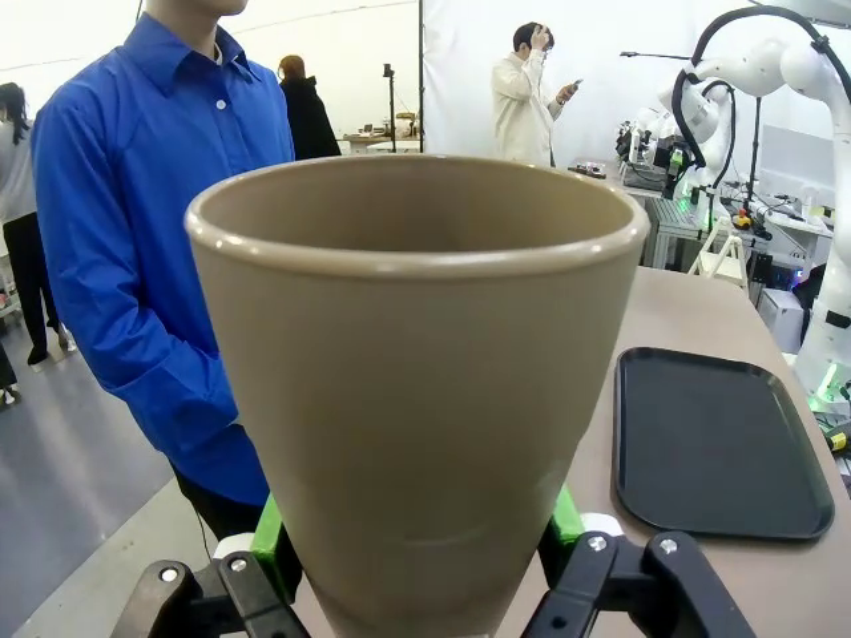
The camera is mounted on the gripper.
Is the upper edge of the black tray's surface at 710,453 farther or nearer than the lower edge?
farther

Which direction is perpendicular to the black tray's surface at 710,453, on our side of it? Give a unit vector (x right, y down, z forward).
x=0.00, y=-0.89, z=-0.45

